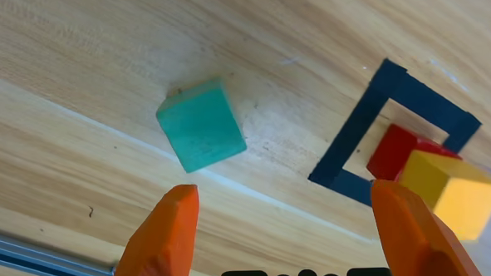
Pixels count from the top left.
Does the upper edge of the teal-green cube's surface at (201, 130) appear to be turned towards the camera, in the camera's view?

Yep

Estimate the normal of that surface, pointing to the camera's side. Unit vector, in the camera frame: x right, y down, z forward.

(0.07, 0.32, -0.95)

